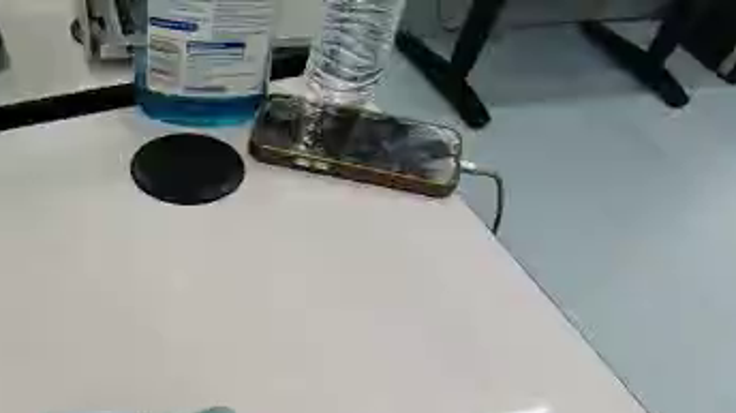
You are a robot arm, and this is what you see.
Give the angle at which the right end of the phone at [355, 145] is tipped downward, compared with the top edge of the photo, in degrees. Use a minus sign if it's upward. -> 13
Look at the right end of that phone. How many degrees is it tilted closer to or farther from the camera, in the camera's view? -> 3° farther
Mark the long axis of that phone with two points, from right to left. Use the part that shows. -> [463, 170] and [254, 123]
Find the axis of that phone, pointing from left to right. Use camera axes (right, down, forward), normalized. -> [0.95, 0.30, 0.09]
